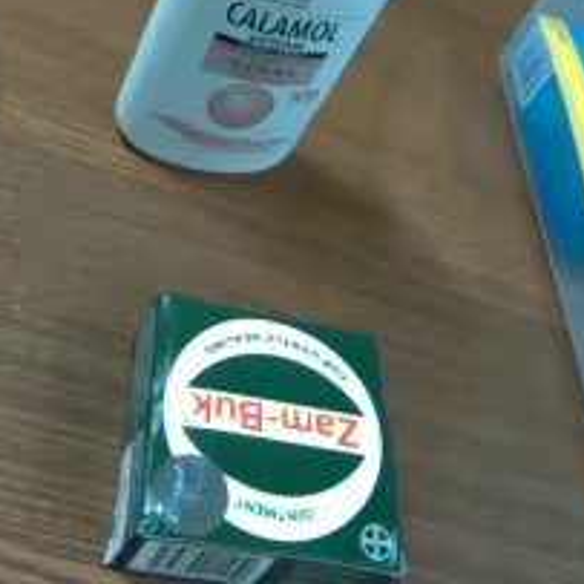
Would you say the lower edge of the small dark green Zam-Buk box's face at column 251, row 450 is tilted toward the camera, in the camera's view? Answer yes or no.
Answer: yes
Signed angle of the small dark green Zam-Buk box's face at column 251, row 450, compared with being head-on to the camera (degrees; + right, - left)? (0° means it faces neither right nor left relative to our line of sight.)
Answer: 19
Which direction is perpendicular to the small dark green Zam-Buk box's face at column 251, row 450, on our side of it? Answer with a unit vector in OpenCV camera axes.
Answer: (0.33, -0.50, -0.80)
